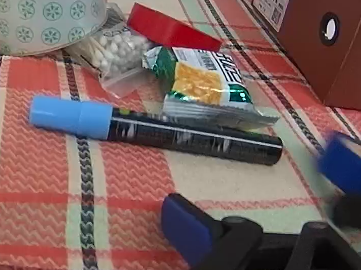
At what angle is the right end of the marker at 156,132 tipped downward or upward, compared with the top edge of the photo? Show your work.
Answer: Ends: right 281,156; left 30,108
Result: 11° downward
